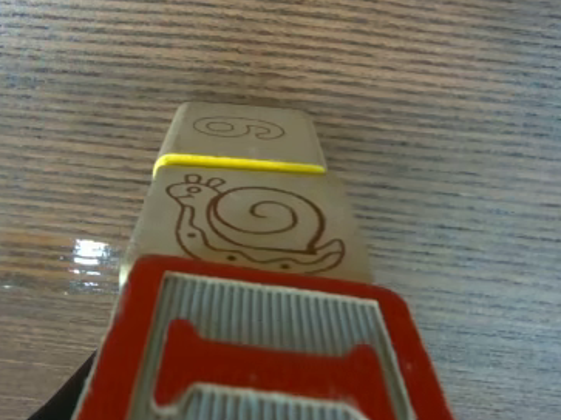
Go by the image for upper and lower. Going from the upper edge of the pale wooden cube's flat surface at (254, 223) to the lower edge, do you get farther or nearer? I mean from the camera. Nearer.
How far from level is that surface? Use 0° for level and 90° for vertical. 85 degrees.
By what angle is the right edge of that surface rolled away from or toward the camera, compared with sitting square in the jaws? Away from the camera by 4 degrees.
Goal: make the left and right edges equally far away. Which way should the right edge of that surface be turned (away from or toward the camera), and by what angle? Turn it toward the camera by 8 degrees.
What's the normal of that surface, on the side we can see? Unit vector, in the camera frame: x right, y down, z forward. x=0.11, y=-0.82, z=-0.56
